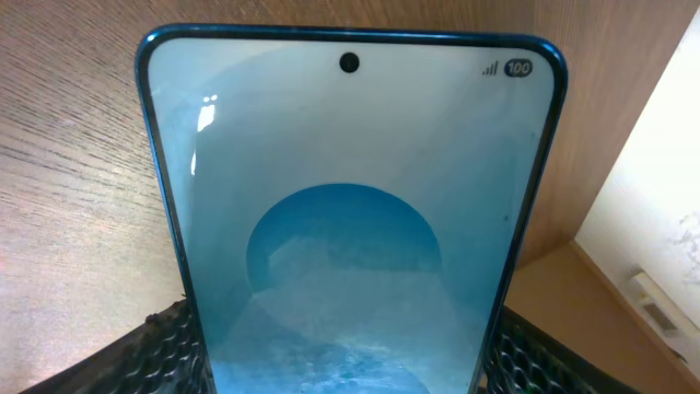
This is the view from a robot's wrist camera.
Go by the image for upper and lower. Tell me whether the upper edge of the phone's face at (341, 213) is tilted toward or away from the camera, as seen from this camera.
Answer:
Toward
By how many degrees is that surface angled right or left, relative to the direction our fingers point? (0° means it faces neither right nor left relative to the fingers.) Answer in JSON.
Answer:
{"direction": "none", "degrees": 0}
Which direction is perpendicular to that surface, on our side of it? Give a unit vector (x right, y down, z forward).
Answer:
[0.00, 0.43, -0.90]
